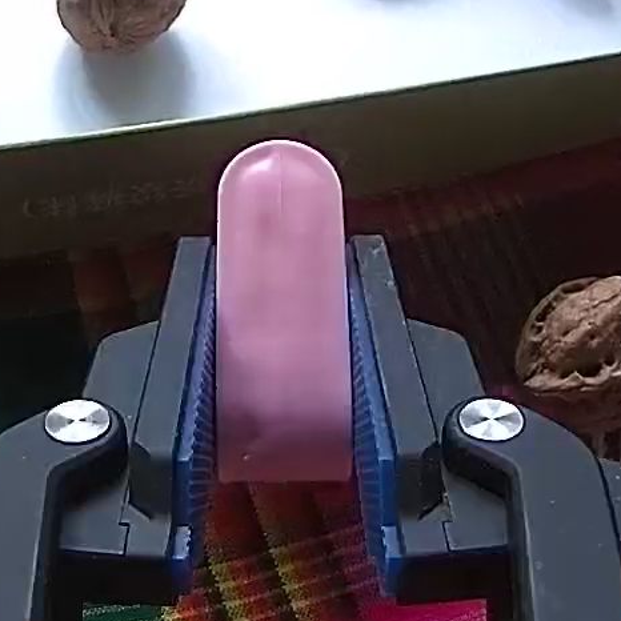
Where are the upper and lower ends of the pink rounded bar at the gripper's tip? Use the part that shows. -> x=286, y=141 and x=275, y=482
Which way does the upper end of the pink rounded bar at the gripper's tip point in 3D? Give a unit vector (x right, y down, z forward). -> [0.02, -0.96, 0.28]
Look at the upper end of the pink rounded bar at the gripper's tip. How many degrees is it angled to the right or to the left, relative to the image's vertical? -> To the right by 2 deg
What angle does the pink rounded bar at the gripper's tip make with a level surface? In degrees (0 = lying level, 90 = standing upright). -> 7 deg
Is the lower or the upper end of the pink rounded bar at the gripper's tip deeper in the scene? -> The upper end
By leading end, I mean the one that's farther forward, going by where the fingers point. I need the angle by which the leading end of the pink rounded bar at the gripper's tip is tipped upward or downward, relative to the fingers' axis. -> Upward by 41 deg
